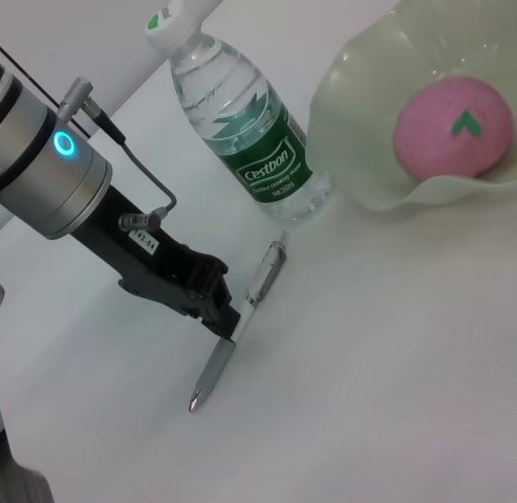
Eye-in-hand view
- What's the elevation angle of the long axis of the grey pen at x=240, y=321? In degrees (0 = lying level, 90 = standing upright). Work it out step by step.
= Ends: upper x=289, y=233; lower x=190, y=412
Axis, lower to upper (right, down, forward): (0.46, -0.81, 0.36)
Up: (-0.53, -0.59, -0.62)
Result: 1 degree
